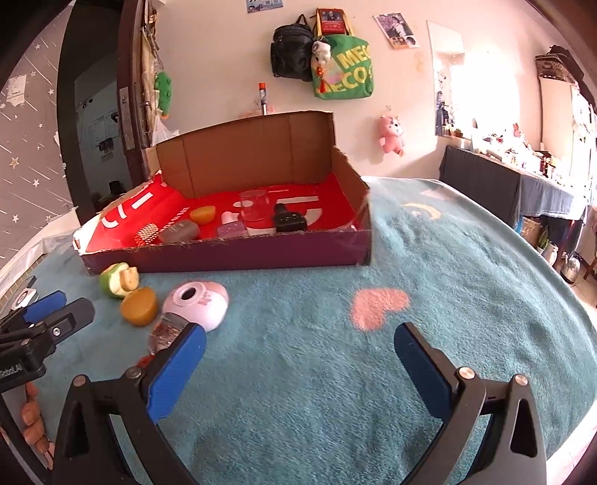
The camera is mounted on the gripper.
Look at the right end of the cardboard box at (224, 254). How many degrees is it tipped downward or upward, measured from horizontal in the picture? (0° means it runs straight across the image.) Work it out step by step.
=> Ends: right (371, 249); left (81, 261)
Result: Up by 2 degrees
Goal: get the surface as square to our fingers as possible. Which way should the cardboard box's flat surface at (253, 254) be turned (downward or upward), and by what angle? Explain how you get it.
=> Normal (right, down, forward): x=0.00, y=0.75, z=-0.66
Fingers: x=0.00, y=-0.19, z=0.98
Result: Turn it up by 38 degrees
